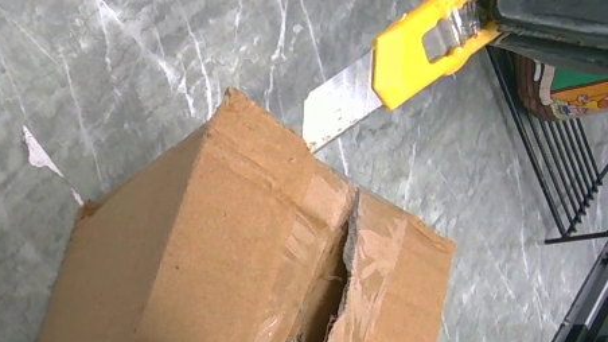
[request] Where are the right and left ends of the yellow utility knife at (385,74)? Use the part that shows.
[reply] (488,10) and (299,128)
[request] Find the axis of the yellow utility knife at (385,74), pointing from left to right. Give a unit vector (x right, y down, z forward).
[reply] (0.85, -0.50, 0.16)
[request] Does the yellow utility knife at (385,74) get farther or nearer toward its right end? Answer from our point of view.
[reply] Farther
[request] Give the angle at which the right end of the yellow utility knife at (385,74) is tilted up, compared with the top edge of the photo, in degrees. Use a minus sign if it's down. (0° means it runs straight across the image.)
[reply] 32
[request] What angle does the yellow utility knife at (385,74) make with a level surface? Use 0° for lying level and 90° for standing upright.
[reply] 36°
